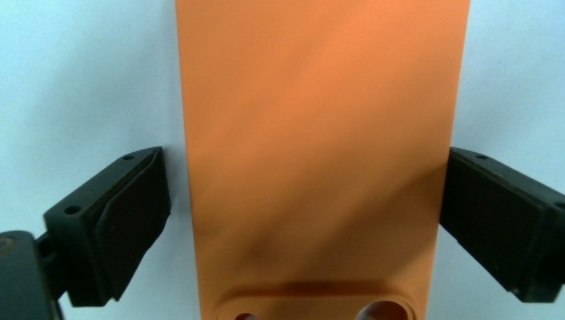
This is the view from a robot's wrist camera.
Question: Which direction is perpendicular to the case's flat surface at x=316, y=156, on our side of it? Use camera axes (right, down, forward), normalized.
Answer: (0.01, 0.25, -0.97)

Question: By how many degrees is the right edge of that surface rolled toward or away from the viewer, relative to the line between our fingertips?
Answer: Away from the viewer by 1 degree

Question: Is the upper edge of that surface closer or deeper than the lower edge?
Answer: Closer

